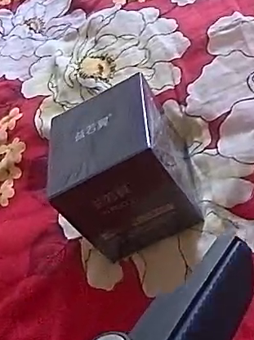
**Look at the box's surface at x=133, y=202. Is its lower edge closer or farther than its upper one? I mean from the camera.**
Farther.

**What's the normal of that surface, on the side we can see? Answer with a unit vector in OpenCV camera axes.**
[0.04, 0.66, -0.75]

